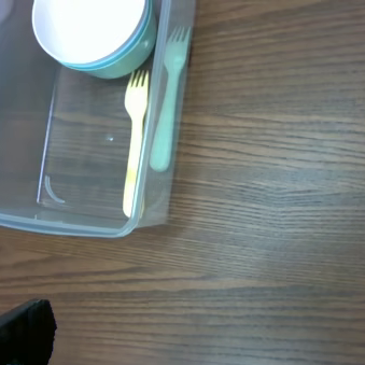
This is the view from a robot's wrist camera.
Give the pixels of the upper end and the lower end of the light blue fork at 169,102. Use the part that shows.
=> 181,26 and 159,172
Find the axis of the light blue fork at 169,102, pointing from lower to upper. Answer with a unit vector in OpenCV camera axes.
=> [0.14, -0.98, 0.11]
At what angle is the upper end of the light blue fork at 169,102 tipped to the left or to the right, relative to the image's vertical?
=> 8° right.
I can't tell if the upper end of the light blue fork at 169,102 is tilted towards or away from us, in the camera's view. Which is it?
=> Away.
